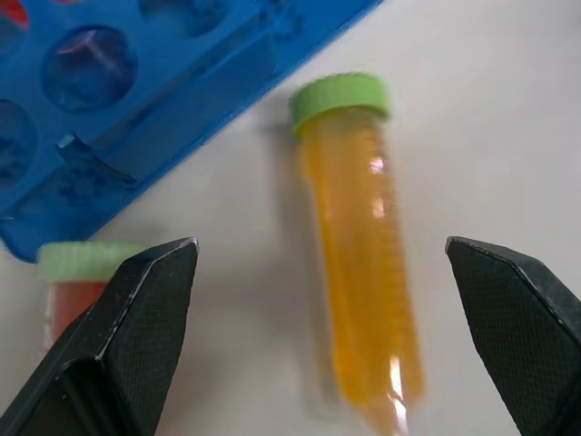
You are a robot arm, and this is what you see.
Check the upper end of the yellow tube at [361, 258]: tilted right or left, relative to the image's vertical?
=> Left
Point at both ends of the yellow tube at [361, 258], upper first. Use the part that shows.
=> [336, 99] and [388, 434]
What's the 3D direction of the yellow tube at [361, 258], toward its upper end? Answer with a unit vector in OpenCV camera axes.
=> x=-0.12, y=-0.97, z=0.19
